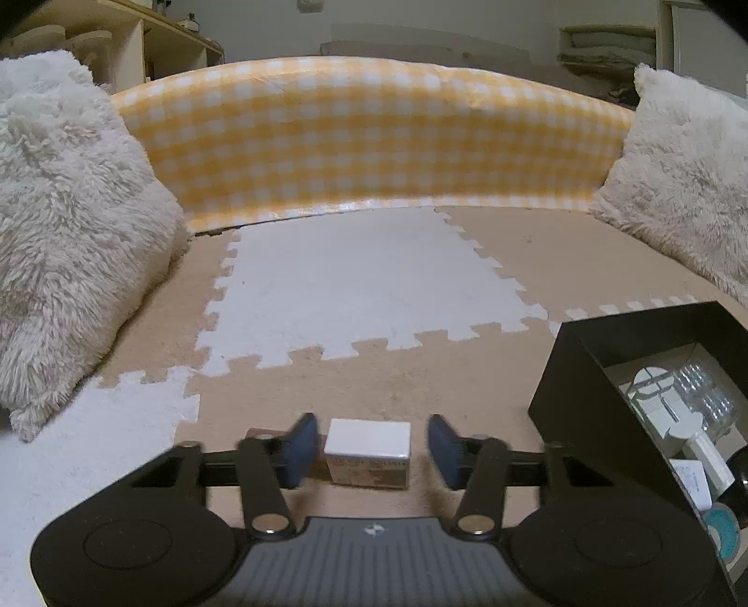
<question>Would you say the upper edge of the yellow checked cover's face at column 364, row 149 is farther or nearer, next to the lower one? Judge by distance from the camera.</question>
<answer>nearer</answer>
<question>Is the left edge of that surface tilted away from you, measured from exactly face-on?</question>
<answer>no</answer>
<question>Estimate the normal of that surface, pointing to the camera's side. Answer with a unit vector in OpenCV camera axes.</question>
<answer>x=0.18, y=0.73, z=-0.66</answer>
